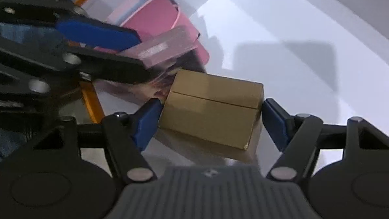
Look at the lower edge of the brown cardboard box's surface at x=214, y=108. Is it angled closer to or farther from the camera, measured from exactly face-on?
Closer.
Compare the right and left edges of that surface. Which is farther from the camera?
Left.
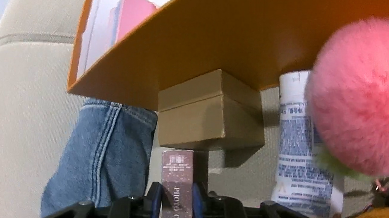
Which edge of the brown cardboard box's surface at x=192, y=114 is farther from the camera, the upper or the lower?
Upper.
